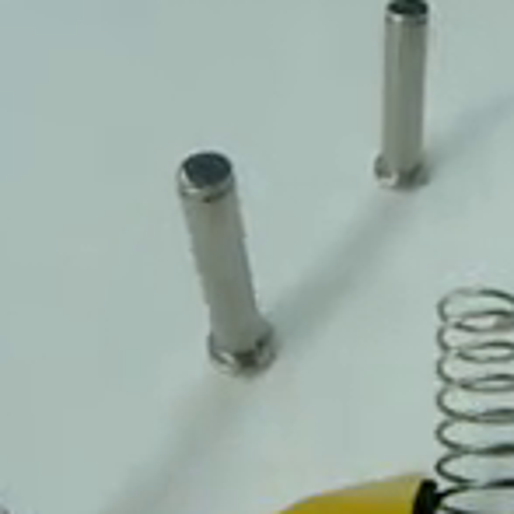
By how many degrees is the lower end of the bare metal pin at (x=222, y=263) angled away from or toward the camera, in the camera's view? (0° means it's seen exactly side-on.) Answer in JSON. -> {"direction": "away", "degrees": 49}
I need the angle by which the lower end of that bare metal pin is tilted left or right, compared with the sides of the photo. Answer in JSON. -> {"direction": "right", "degrees": 12}
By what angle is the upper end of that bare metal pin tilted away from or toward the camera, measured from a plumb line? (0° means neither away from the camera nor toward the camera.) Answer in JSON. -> {"direction": "toward", "degrees": 1}
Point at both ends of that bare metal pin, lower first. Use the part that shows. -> (x=248, y=373) and (x=200, y=152)
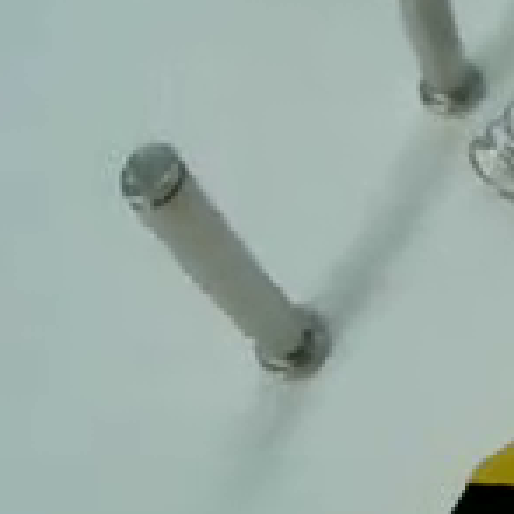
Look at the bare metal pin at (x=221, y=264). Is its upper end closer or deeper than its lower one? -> closer
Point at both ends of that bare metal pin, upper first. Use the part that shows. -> (x=134, y=152) and (x=316, y=368)
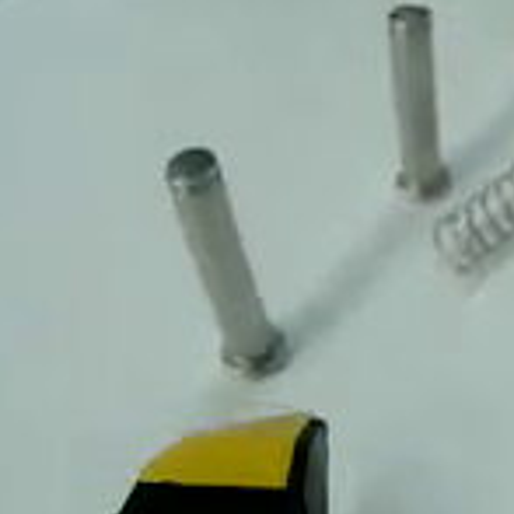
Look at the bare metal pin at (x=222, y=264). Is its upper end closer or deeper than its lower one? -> closer
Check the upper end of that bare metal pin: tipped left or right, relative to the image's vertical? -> left
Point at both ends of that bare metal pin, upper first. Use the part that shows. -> (x=185, y=151) and (x=264, y=376)
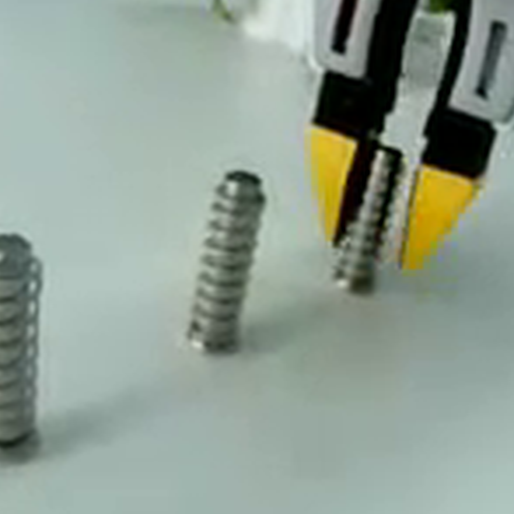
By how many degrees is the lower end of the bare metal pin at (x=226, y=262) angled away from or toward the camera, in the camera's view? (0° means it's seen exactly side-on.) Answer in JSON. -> {"direction": "away", "degrees": 29}
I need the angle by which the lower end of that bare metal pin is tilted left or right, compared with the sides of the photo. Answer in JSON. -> {"direction": "left", "degrees": 12}
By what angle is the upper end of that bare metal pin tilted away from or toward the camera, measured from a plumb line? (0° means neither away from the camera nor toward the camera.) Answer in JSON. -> {"direction": "toward", "degrees": 1}
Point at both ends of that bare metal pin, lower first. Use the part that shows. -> (x=207, y=352) and (x=244, y=172)
